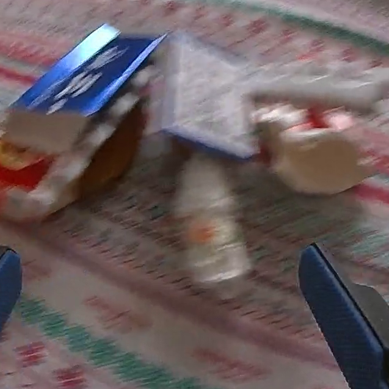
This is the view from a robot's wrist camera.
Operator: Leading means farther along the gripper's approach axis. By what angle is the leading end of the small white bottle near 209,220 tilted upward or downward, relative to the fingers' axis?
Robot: 47° upward
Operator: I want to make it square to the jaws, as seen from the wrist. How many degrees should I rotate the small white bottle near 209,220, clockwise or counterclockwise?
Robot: Turn it 13° clockwise
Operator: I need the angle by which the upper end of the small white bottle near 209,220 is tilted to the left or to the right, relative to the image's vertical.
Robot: 13° to the left
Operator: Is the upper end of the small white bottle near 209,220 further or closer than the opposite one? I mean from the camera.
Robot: Further
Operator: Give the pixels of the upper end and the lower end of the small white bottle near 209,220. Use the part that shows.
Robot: 194,155 and 223,284
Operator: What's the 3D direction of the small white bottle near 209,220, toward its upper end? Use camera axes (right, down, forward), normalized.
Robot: x=-0.20, y=-0.92, z=0.34
